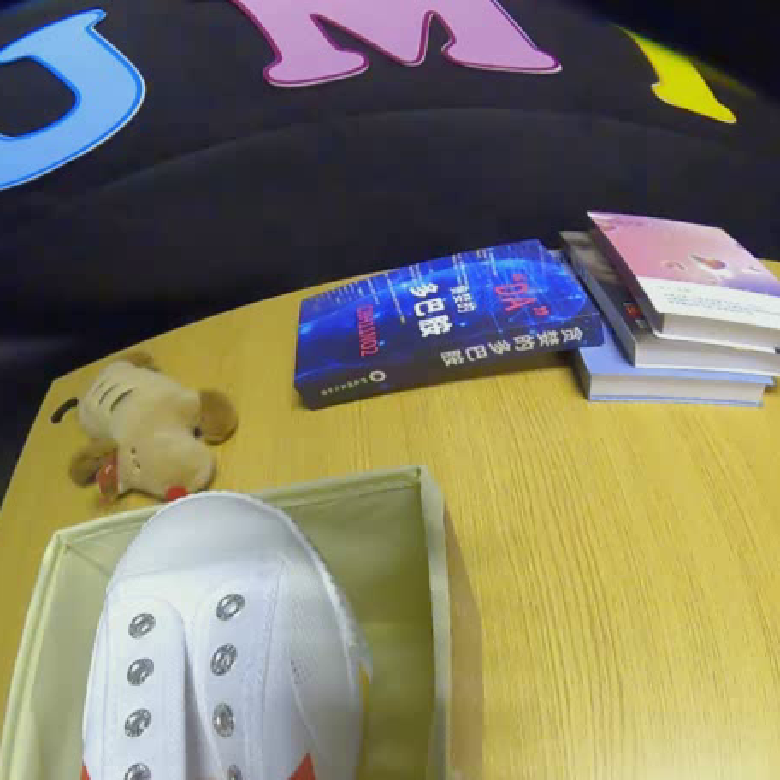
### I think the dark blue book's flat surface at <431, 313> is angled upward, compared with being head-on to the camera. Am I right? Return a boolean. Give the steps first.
Normal (right, down, forward): x=-0.36, y=-0.69, z=-0.62
Result: True

